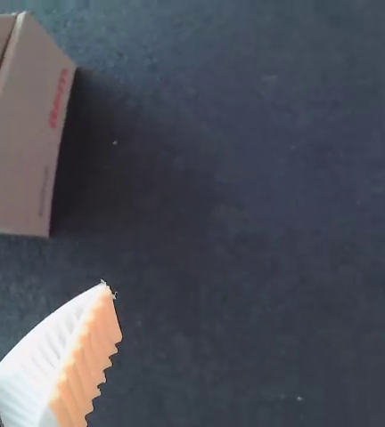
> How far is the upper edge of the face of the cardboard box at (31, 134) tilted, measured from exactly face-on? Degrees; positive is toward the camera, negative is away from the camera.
0
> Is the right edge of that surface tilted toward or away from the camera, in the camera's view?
Away.
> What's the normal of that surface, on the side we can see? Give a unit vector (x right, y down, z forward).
x=0.97, y=0.05, z=-0.22
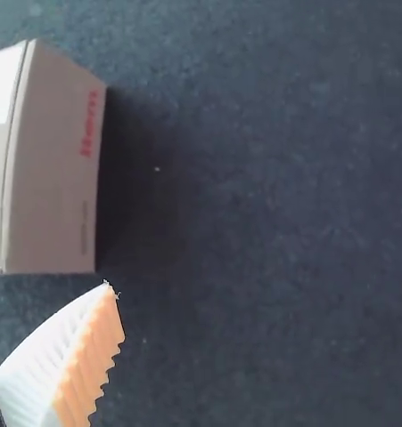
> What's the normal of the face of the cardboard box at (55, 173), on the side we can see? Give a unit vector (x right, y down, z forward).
x=0.94, y=-0.02, z=-0.35
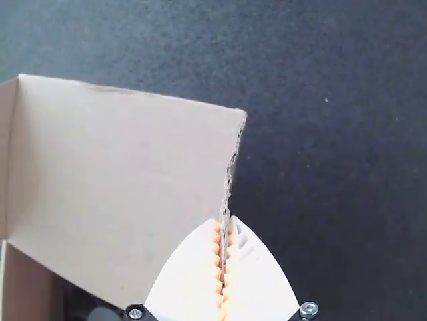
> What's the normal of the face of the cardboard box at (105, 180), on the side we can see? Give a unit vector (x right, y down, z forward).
x=-0.35, y=0.05, z=-0.93
